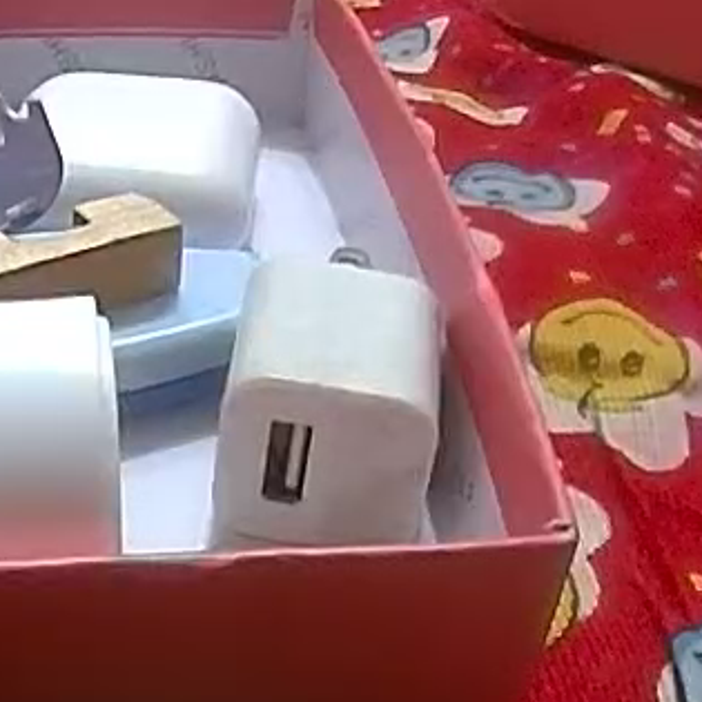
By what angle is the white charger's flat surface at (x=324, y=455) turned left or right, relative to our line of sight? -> Left by 2 degrees.
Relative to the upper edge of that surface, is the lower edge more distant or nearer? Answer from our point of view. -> More distant.
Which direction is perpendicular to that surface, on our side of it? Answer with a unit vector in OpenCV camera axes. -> [-0.01, 0.46, -0.89]
